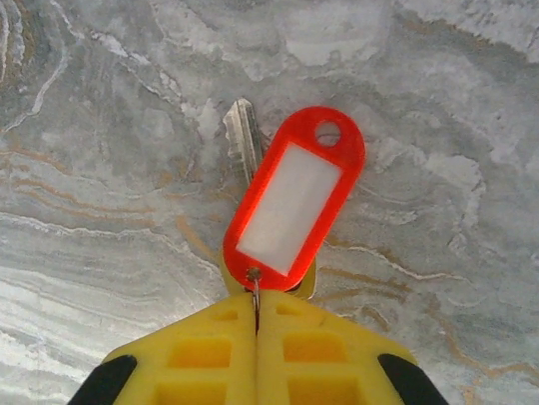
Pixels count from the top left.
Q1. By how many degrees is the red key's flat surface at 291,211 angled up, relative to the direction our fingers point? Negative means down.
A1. 19

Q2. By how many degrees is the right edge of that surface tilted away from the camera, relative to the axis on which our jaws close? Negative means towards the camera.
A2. -9

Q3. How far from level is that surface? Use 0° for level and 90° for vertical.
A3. 1°

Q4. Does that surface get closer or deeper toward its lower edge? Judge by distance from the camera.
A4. Deeper

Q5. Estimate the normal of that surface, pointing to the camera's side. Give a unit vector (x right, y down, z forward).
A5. x=-0.12, y=0.20, z=-0.97

